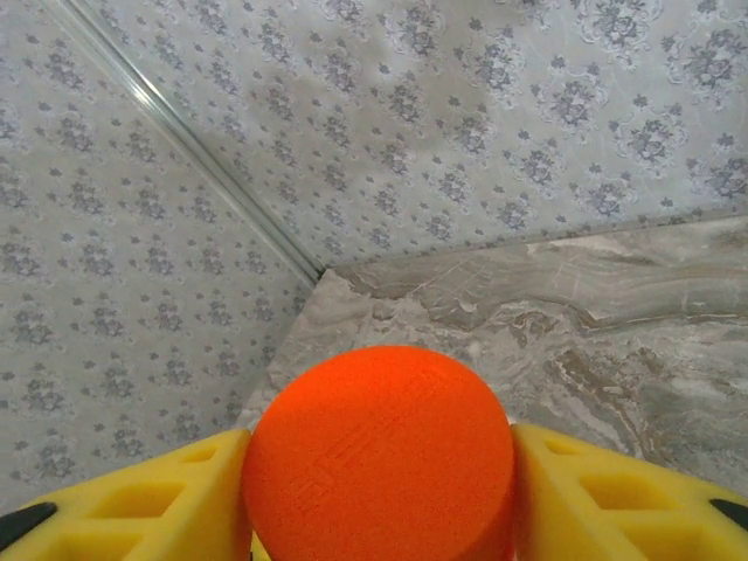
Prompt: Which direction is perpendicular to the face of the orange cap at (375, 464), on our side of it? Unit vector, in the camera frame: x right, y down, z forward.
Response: x=-0.13, y=-0.72, z=-0.68

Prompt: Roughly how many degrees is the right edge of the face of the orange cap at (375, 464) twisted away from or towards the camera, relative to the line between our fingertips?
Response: towards the camera by 7°

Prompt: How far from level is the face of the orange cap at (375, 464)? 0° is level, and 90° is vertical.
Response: 25°

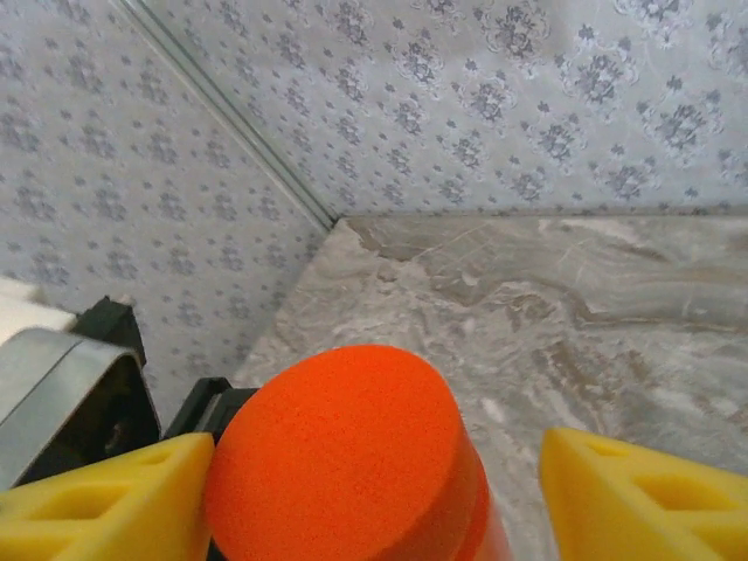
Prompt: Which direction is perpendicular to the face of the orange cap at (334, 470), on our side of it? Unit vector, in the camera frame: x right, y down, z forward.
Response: x=-0.28, y=-0.75, z=-0.60

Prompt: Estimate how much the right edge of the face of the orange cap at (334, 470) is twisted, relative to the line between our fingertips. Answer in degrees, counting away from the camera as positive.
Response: -15

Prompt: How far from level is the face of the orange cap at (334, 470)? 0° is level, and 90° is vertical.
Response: 17°

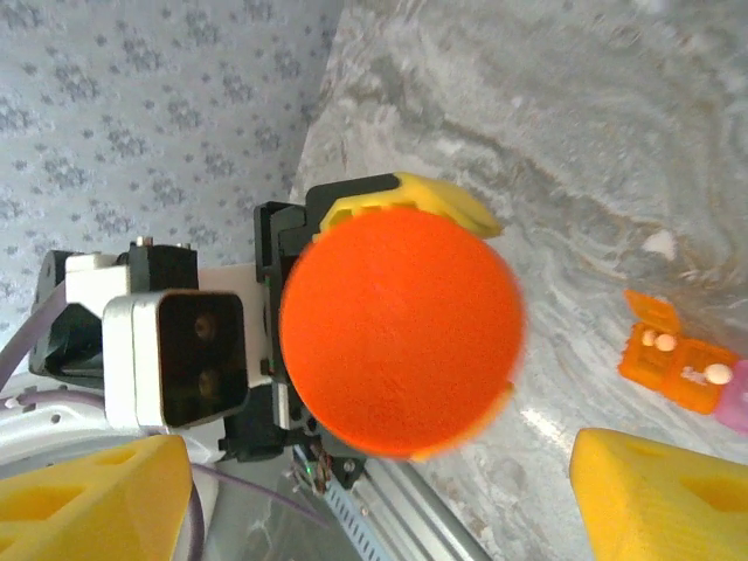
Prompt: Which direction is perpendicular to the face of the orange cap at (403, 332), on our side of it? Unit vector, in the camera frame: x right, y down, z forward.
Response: x=-0.28, y=-0.05, z=-0.96

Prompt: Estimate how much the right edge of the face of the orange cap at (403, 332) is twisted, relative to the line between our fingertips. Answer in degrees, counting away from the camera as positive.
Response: -16

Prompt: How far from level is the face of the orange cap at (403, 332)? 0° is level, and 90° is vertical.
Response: 34°

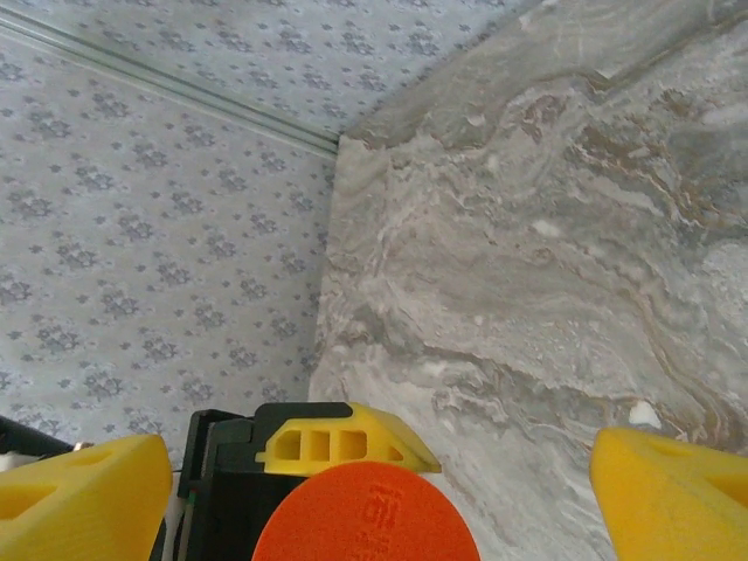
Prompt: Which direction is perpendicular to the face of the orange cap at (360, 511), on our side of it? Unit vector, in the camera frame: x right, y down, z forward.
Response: x=-0.04, y=-0.38, z=-0.92

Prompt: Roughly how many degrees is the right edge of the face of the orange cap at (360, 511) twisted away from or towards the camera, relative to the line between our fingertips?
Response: towards the camera by 2°

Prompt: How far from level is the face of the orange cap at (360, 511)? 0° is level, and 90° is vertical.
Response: 52°

